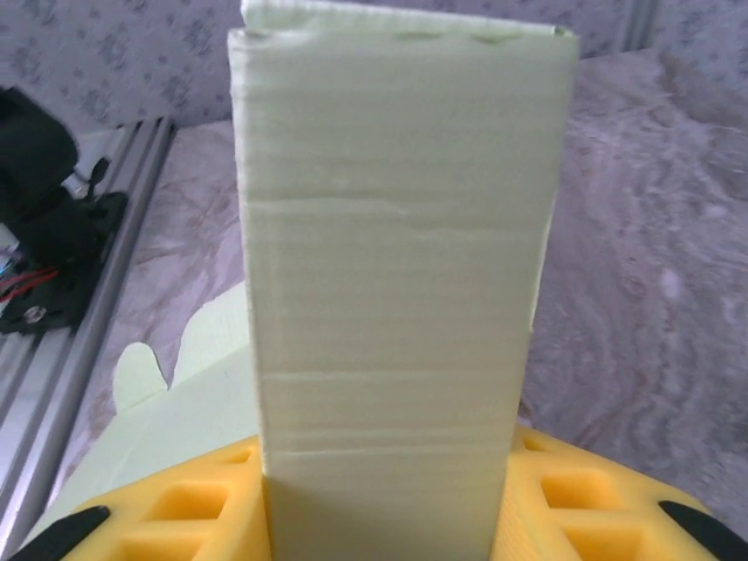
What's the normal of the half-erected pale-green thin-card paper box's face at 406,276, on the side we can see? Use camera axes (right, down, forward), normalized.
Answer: x=0.06, y=0.36, z=-0.93
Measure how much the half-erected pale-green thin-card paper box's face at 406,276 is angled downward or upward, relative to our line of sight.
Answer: 21 degrees down
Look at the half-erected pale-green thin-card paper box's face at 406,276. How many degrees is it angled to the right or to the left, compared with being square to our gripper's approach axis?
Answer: 3 degrees right
